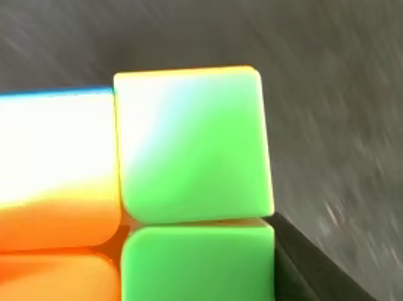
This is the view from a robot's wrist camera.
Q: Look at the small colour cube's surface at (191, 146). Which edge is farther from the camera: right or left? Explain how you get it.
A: Normal (right, down, forward): (0.18, -0.03, -0.98)
Result: the right edge
